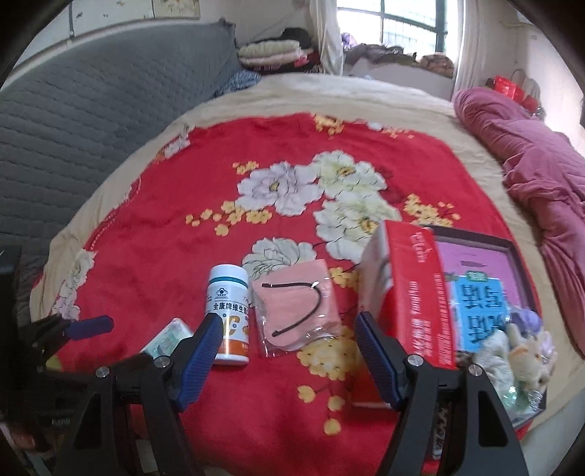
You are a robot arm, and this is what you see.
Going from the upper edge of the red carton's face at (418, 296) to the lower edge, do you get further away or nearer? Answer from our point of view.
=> nearer
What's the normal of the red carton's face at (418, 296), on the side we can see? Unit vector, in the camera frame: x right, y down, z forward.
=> x=0.03, y=-0.64, z=-0.77
